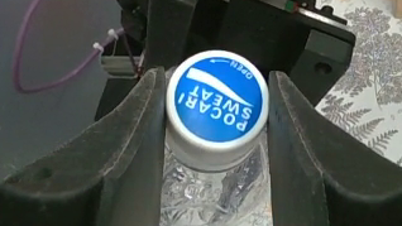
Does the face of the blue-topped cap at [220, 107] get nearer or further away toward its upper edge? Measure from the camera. further away
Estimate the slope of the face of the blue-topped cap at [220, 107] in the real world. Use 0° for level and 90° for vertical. 27°
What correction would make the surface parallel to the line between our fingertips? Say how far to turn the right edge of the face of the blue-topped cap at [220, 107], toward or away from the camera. turn it toward the camera by 12°
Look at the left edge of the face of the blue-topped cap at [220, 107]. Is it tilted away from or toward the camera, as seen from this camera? toward
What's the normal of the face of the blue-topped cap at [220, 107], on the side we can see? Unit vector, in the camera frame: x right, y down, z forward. x=0.16, y=-0.30, z=-0.94
